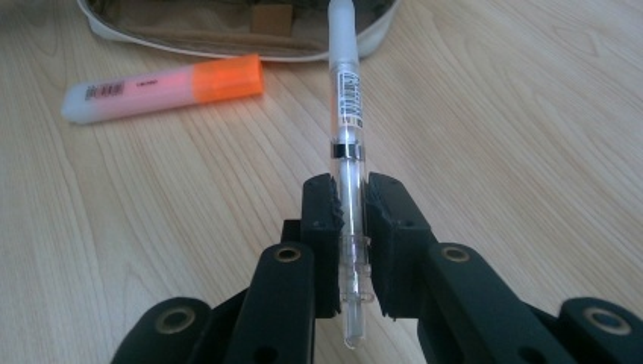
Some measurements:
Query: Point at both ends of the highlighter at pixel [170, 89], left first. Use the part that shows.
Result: [60, 110] and [262, 71]
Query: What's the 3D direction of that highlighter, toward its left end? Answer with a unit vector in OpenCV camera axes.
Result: x=-0.98, y=0.18, z=0.02
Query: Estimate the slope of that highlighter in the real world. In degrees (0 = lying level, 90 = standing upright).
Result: 1 degree
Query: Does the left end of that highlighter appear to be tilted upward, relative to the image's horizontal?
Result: No
